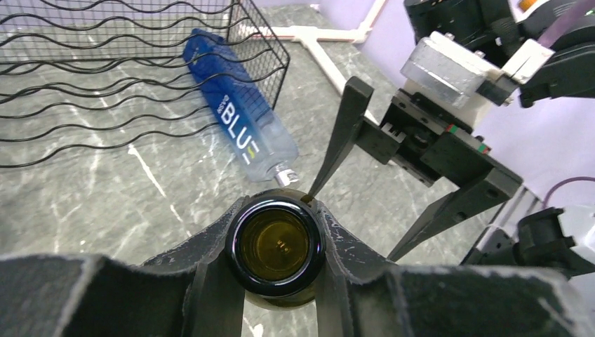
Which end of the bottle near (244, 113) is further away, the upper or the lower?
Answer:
The upper end.
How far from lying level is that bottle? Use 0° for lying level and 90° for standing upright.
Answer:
1°.
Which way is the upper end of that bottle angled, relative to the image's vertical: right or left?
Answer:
Left.
